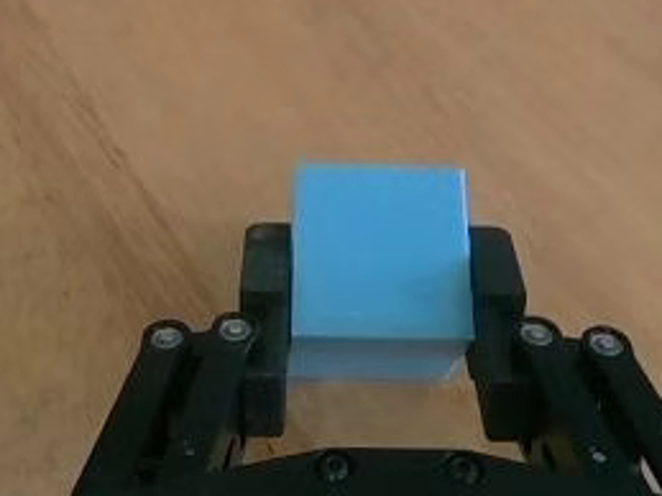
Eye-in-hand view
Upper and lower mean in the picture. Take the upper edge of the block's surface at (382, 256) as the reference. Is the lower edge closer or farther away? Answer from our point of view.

closer

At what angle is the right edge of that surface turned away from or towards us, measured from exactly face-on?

away by 8 degrees

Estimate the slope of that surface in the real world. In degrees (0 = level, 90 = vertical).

6 degrees

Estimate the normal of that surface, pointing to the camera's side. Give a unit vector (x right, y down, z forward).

x=0.08, y=-0.41, z=-0.91

